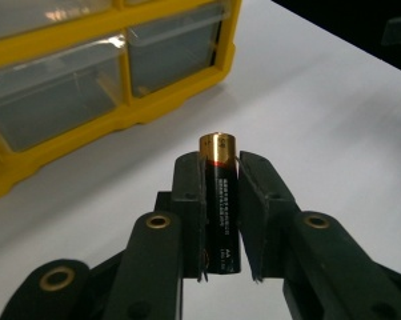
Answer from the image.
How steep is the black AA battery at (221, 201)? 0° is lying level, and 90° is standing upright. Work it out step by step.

Ends: upper (219, 133); lower (224, 273)
Axis, lower to upper (right, down, forward): [-0.02, -0.96, 0.27]
Up: [0.13, -0.59, -0.79]
Result: 21°.

